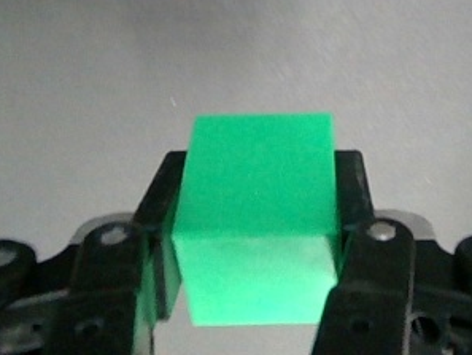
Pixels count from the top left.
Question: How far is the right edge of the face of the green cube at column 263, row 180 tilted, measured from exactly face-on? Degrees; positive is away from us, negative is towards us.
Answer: -1

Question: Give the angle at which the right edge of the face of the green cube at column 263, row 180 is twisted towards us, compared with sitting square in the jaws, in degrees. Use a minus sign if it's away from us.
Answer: -2

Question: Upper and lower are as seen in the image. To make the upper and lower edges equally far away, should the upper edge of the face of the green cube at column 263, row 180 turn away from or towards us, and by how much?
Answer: turn it towards us by 42°

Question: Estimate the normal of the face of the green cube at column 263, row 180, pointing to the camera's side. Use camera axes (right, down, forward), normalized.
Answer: (-0.05, -0.68, -0.73)

